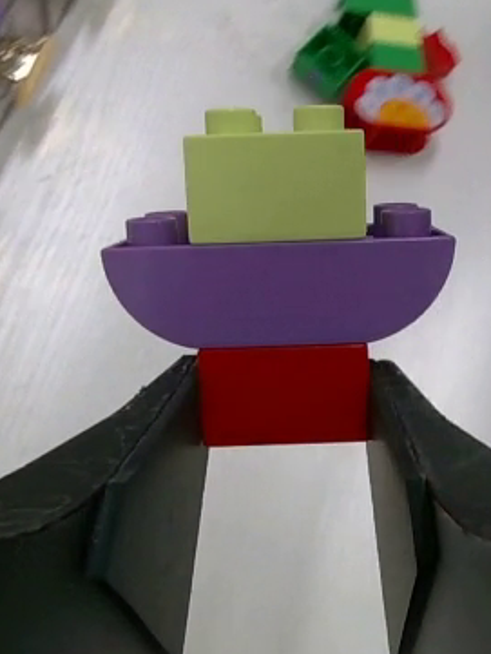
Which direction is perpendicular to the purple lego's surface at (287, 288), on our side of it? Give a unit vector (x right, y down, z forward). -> (-0.08, 0.29, -0.95)
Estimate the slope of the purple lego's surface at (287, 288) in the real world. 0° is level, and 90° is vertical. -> 34°
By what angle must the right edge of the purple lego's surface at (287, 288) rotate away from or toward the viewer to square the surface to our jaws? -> turn it 1° toward the viewer
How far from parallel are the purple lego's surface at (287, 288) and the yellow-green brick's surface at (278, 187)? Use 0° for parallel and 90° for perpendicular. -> 3°
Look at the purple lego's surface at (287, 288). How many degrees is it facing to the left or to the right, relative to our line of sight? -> 1° to the left
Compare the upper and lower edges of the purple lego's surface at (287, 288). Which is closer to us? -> the upper edge
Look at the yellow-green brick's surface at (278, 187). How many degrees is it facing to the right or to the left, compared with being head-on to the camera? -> 3° to the left
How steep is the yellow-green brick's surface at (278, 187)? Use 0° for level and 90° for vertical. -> 32°
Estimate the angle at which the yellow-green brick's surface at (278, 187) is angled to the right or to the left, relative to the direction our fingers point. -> 0°
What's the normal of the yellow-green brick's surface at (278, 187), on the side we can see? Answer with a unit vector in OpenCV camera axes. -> (-0.09, 0.25, -0.96)
